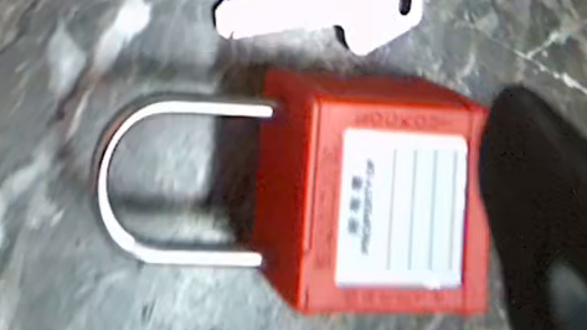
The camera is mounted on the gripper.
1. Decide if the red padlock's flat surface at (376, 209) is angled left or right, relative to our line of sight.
right
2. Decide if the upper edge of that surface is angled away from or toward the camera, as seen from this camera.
toward the camera
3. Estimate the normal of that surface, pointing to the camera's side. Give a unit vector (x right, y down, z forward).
(0.48, 0.31, -0.82)
